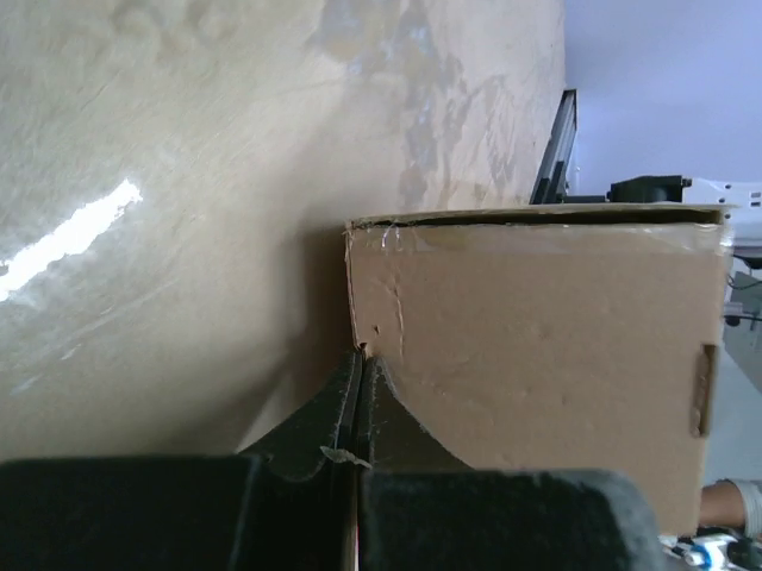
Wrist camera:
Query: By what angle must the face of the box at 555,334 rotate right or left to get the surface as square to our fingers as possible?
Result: Turn it 11° right.
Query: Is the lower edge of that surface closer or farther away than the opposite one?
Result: Farther away.
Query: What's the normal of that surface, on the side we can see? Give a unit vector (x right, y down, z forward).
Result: [-0.15, 0.18, -0.97]
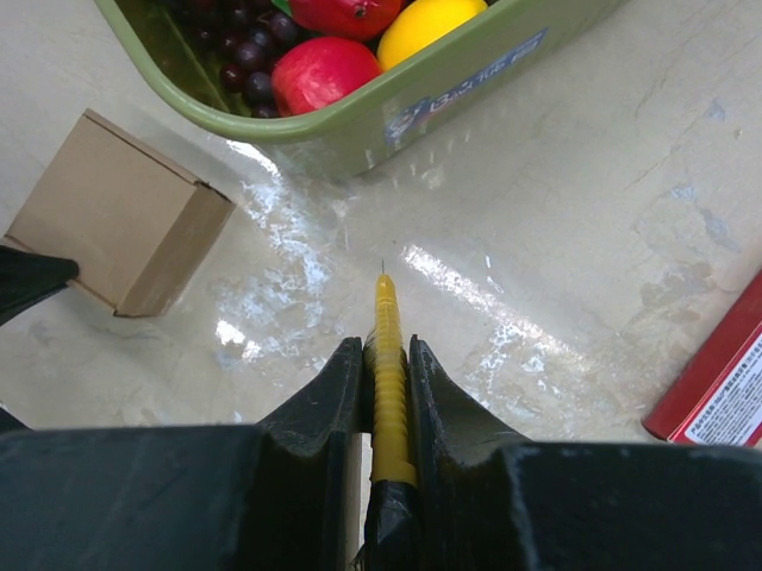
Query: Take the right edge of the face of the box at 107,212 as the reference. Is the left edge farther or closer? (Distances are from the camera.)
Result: Farther.
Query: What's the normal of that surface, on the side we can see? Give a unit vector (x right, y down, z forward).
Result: [-0.09, -0.04, -1.00]
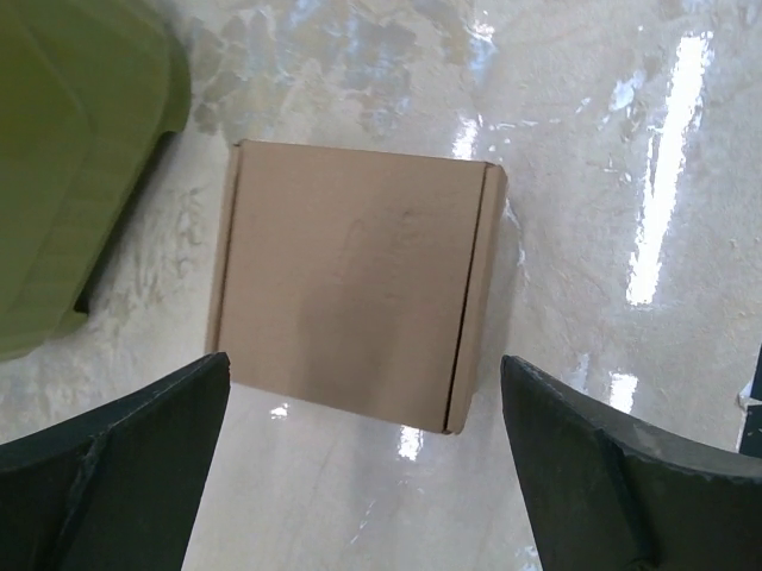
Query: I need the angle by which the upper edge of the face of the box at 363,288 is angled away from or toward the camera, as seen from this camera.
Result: 2° toward.
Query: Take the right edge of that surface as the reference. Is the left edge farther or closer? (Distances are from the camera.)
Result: Farther.
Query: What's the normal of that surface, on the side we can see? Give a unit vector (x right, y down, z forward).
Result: [-0.29, 0.02, -0.96]
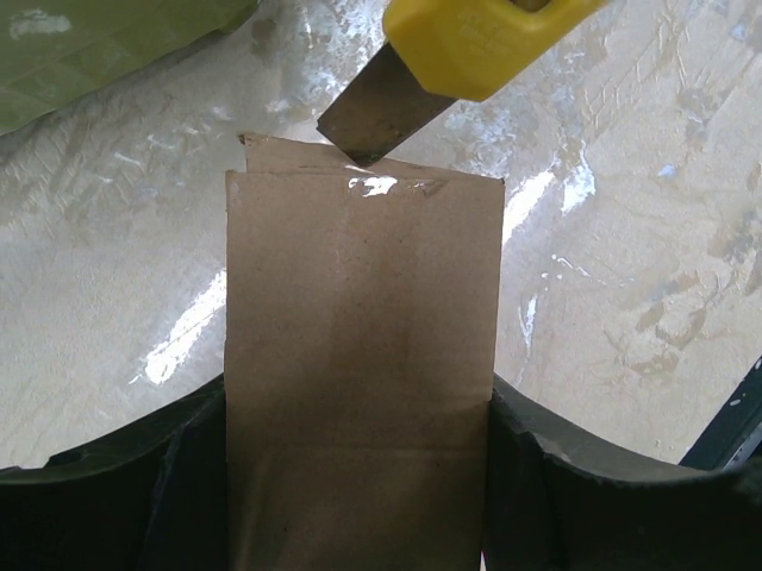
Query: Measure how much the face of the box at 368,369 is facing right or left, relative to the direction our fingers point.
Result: 2° right.
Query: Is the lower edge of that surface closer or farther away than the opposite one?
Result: Farther away.
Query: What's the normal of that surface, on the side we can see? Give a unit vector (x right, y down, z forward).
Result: [0.02, 0.11, -0.99]
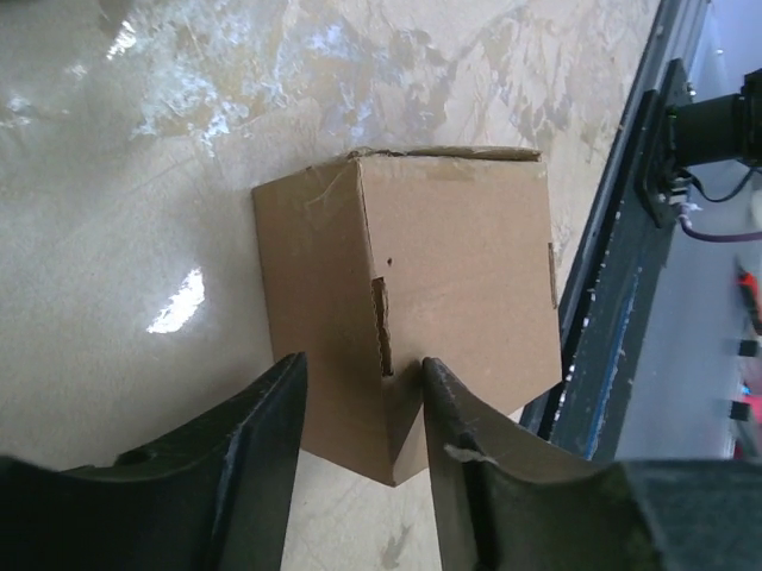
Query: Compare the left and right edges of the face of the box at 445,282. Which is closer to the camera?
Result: Left.
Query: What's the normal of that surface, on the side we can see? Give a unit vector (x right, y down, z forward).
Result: [0.67, 0.01, -0.74]
